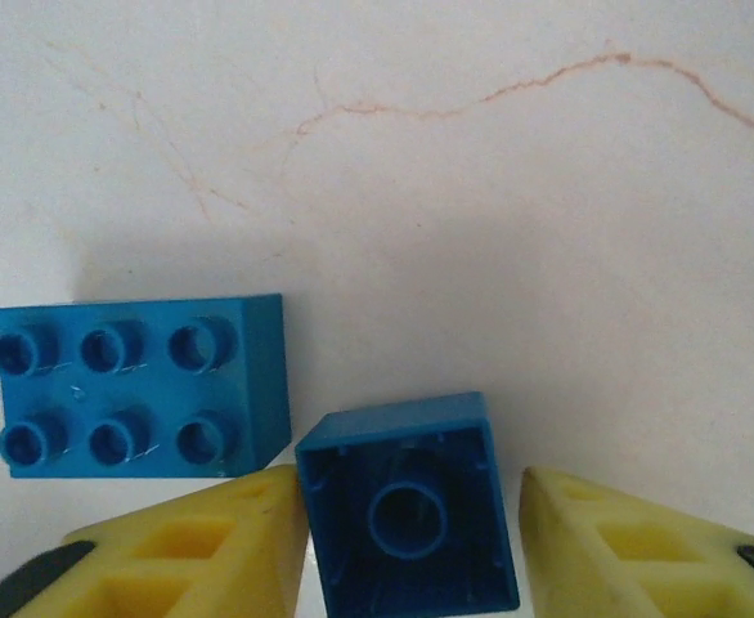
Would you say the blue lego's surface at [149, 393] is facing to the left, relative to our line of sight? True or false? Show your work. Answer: Normal (right, down, forward): [-0.15, 0.08, -0.99]
Result: true
